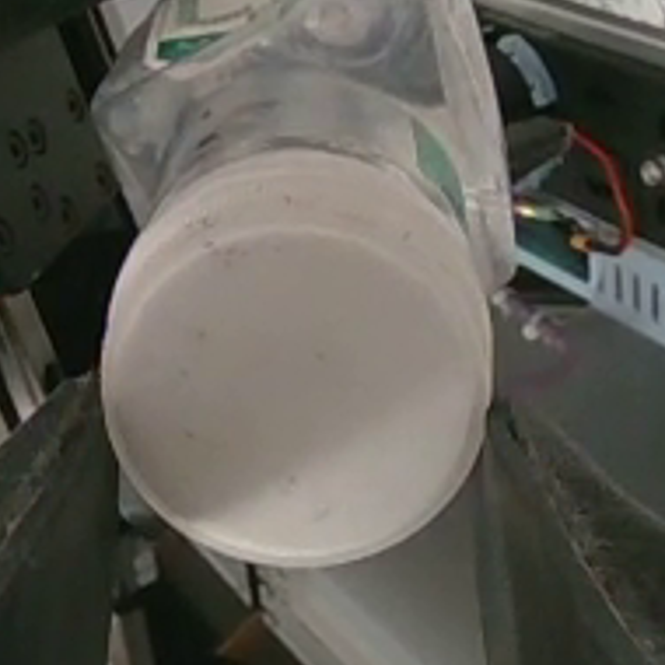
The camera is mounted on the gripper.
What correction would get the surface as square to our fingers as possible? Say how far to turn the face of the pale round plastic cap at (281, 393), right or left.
turn it right by 2°
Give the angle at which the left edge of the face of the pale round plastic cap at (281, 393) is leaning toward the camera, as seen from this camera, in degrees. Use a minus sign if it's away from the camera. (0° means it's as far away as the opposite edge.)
-3
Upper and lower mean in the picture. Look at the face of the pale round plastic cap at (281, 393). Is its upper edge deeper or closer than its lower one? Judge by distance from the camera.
closer
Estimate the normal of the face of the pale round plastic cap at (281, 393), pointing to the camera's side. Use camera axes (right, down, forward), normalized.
[-0.02, 0.34, -0.94]
